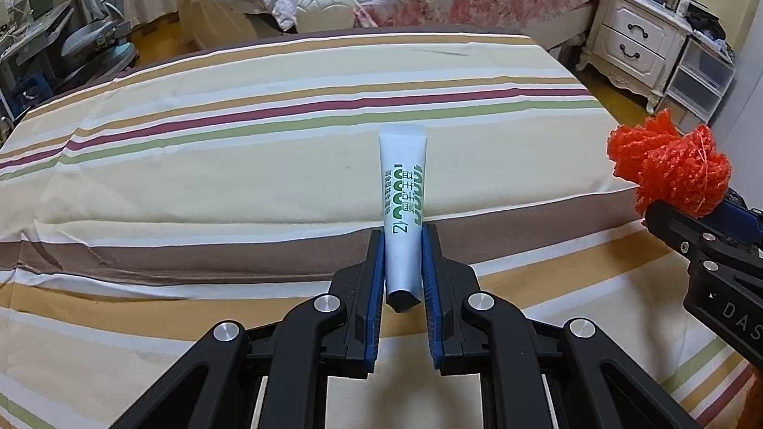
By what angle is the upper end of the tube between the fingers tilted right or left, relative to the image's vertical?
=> 0°
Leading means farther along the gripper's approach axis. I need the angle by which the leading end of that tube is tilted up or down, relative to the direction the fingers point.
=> Up by 32°
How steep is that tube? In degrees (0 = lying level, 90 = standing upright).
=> 1°
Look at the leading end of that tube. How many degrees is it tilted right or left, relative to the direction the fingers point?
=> 0°
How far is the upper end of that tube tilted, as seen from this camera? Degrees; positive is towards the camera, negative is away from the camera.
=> -36
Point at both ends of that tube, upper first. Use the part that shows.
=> (402, 124) and (402, 312)
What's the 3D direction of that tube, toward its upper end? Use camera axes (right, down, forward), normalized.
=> (0.04, -0.84, 0.55)
